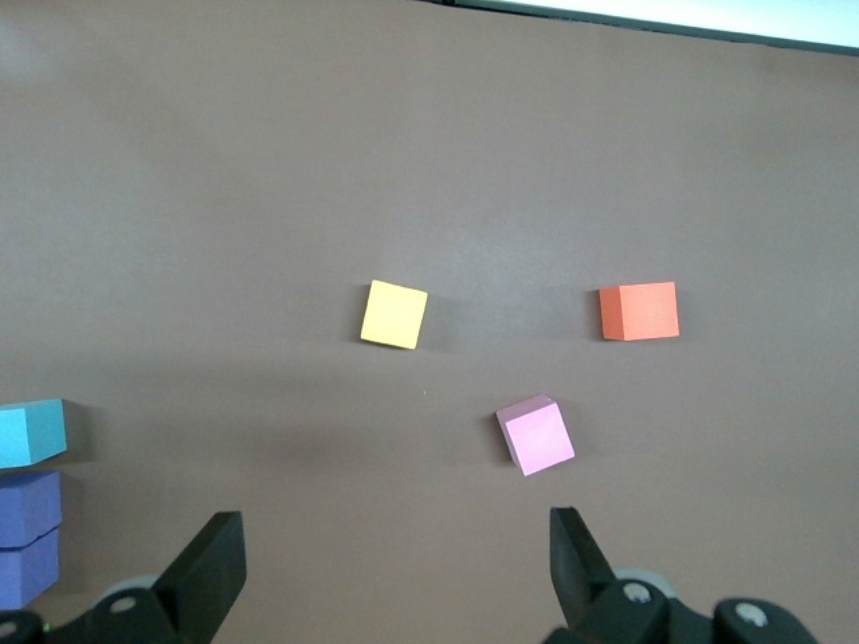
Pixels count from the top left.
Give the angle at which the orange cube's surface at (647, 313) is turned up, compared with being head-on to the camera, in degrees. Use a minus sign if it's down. 0
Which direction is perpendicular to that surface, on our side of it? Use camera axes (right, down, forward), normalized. (0.04, 0.01, -1.00)
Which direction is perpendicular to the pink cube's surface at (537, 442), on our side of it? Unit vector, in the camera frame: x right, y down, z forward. (0.05, 0.02, -1.00)
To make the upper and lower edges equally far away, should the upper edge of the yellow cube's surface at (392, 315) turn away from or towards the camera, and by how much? Turn it away from the camera by 1°.
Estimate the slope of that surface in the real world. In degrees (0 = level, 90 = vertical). 1°.
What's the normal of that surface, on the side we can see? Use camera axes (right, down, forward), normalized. (0.05, 0.03, -1.00)
